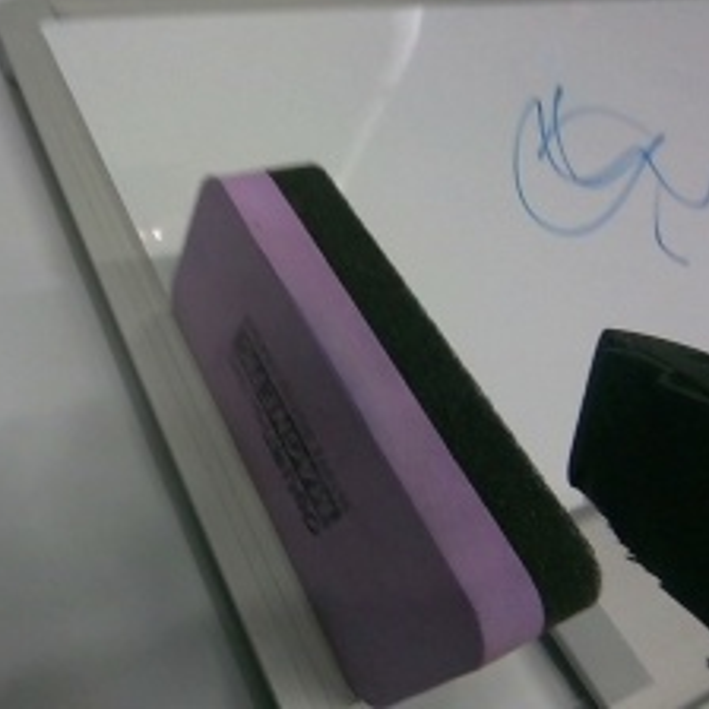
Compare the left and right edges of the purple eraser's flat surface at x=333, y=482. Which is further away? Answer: Left.
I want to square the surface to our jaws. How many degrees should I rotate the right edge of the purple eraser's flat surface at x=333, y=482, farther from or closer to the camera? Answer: Turn it 63° farther from the camera.
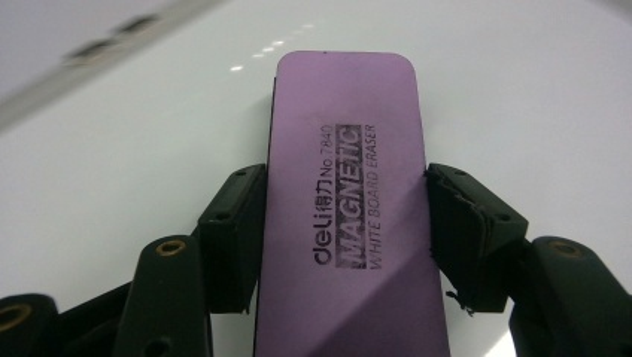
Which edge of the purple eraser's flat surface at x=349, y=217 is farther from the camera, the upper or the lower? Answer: Upper.
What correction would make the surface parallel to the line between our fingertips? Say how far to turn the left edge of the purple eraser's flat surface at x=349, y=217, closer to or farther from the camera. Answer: Turn it 1° farther from the camera.
